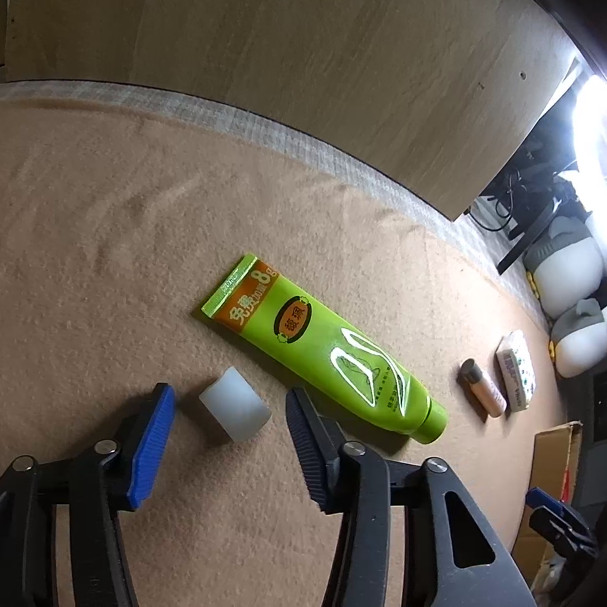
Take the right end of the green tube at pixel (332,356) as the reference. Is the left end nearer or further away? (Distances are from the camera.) nearer
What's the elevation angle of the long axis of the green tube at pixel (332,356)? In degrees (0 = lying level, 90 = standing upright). 6 deg
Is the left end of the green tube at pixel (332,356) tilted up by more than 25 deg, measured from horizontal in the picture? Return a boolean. true
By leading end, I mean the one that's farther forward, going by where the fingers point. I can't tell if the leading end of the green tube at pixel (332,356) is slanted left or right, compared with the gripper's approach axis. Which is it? left
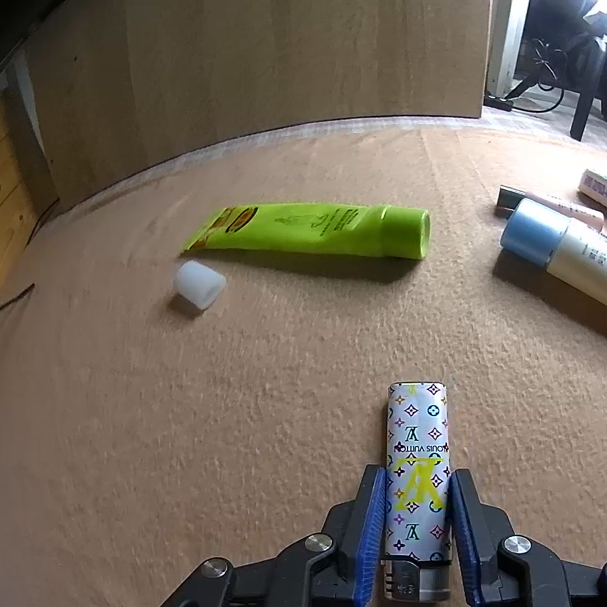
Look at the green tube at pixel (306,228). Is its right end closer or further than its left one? closer
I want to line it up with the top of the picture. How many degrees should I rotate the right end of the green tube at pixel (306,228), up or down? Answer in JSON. {"turn": "up", "degrees": 2}
